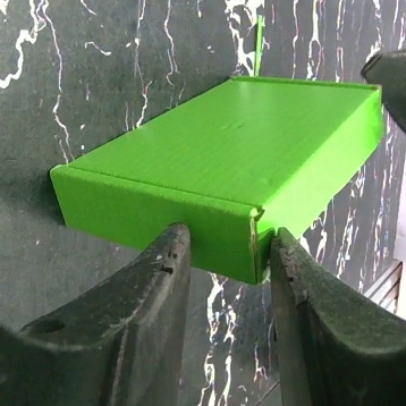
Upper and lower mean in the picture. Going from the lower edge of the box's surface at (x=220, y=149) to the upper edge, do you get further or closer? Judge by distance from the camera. further
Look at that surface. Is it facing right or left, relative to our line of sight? left
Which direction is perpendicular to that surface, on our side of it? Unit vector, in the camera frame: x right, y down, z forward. x=-0.12, y=-0.86, z=-0.49
